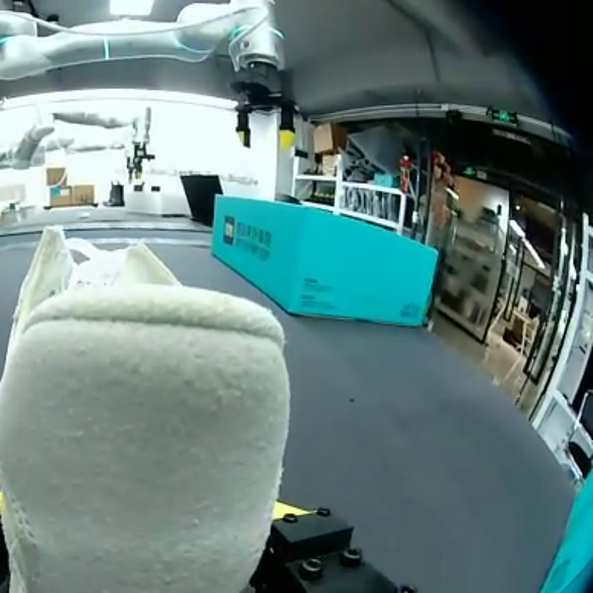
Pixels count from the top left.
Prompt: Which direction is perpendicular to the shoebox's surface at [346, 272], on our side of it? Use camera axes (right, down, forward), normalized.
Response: (0.49, 0.34, -0.80)

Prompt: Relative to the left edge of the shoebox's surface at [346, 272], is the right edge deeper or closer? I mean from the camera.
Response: Deeper.

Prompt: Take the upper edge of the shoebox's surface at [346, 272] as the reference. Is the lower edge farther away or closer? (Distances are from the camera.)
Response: Farther away.

